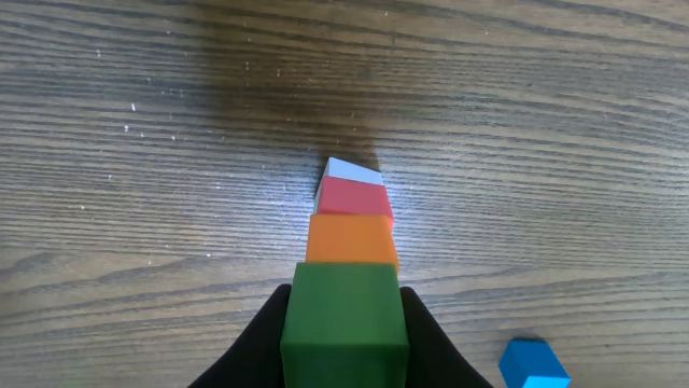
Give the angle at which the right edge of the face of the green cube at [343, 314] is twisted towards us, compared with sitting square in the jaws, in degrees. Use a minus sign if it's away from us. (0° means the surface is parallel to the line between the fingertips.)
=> -1
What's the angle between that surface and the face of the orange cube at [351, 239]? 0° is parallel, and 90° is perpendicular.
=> 3 deg
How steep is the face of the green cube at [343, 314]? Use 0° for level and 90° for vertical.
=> 84 deg
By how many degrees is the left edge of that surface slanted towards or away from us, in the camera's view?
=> 3 deg towards
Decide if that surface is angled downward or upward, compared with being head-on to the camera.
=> up
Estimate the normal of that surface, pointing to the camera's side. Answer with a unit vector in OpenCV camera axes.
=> (0.04, -0.85, -0.52)
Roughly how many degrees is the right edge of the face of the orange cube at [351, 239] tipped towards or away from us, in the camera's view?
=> 0 deg
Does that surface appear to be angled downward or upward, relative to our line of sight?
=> up
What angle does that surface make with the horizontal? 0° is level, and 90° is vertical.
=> 86 deg
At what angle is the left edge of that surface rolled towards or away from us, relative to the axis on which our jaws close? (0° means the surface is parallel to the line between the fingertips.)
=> 2 deg away
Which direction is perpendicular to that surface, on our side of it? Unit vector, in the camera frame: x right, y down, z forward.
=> (-0.01, -0.87, -0.50)
